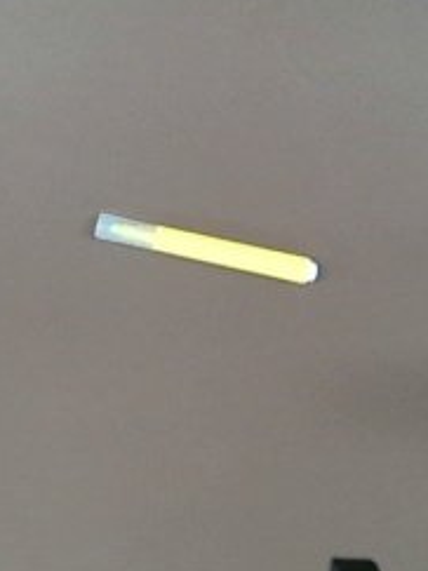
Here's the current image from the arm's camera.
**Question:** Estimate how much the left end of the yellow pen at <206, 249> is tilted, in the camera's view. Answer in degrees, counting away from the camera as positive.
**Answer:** 2

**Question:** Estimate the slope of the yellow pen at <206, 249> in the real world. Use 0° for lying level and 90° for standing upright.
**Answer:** 3 degrees.

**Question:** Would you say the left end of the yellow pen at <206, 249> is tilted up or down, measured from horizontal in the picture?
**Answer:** Up.

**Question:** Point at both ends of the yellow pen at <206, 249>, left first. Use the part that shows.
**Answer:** <95, 225> and <319, 274>

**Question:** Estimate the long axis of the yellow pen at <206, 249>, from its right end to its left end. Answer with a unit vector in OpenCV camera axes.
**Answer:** (-0.98, -0.22, 0.01)

